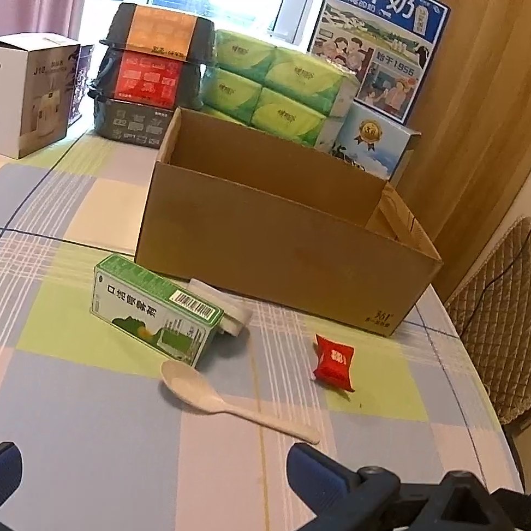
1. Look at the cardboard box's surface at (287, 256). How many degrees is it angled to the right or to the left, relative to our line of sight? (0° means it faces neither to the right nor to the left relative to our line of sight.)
7° right.
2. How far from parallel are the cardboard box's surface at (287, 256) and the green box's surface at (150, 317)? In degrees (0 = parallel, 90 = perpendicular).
23°.
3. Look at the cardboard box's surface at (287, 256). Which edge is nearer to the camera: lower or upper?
Upper.
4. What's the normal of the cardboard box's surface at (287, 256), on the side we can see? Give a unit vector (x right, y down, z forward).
x=0.06, y=0.60, z=-0.80
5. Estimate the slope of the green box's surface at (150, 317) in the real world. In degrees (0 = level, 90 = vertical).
89°.
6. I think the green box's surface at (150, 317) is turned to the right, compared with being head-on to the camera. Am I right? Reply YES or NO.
NO
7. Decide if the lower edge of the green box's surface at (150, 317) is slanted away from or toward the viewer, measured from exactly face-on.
Away.
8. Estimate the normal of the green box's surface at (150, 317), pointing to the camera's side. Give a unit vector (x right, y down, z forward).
x=-0.28, y=0.41, z=-0.87
